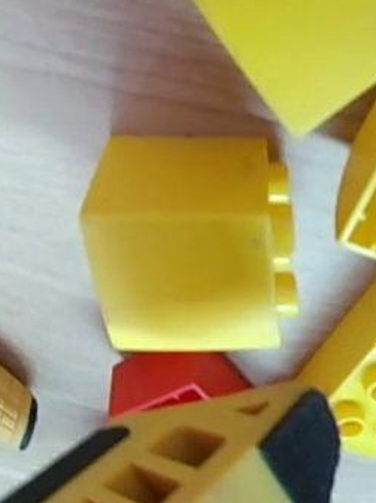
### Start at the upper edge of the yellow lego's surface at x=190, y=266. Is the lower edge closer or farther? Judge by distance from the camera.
farther

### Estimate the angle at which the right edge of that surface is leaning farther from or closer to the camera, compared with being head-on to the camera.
6° closer

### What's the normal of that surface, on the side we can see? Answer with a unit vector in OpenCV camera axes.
x=-0.09, y=0.57, z=-0.82

